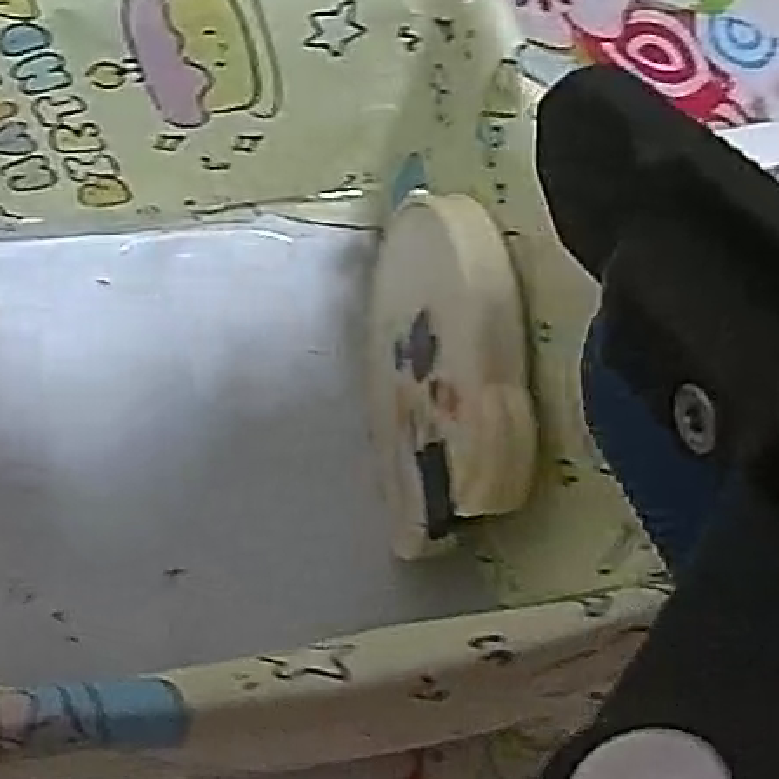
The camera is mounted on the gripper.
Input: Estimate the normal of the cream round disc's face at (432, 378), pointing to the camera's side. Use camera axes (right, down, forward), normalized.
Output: (-0.95, 0.04, -0.32)
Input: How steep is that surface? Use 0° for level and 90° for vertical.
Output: 82°
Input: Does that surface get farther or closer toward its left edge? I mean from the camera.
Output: farther
